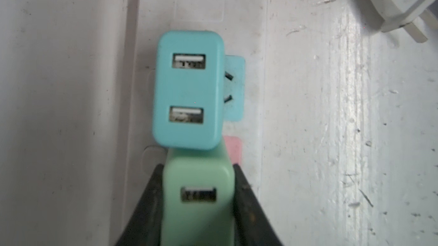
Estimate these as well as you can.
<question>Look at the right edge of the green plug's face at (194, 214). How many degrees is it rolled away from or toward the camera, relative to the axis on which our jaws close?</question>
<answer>2 degrees toward.</answer>
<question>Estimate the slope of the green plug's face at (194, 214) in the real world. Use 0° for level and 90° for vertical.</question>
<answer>6 degrees.</answer>
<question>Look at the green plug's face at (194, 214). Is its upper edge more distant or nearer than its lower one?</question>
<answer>Nearer.</answer>
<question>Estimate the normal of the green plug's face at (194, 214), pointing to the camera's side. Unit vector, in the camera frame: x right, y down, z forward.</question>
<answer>[0.07, 0.28, -0.96]</answer>
